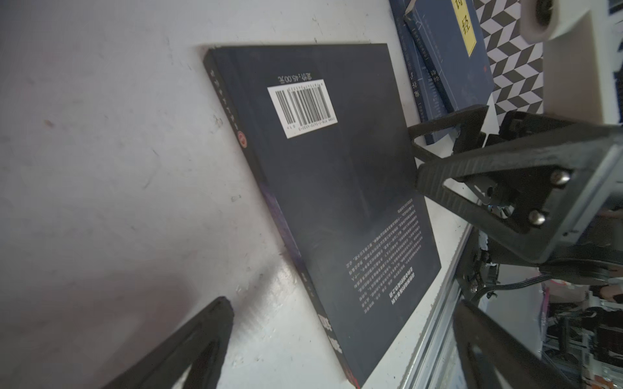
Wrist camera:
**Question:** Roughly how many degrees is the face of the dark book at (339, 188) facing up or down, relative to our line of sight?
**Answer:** 8 degrees up.

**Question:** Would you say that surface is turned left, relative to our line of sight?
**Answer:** No.

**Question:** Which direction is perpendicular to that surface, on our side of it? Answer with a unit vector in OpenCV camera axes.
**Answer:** (0.56, -0.08, -0.83)

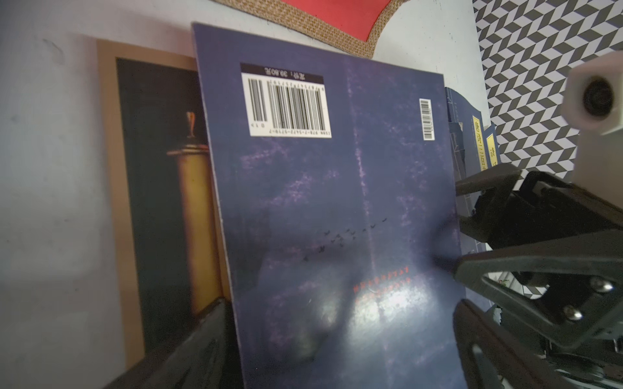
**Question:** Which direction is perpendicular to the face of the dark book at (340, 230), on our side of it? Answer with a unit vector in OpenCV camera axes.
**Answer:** (0.41, -0.10, -0.91)

